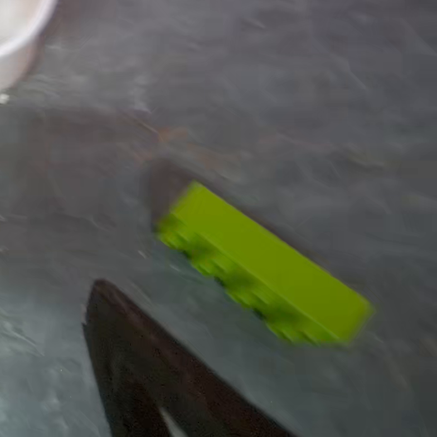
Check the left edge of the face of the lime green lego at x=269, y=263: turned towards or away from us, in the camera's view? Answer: towards us
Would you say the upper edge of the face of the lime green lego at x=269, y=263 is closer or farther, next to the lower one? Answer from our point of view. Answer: farther
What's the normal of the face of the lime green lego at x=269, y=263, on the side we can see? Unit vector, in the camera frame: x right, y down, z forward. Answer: [0.34, -0.25, -0.91]
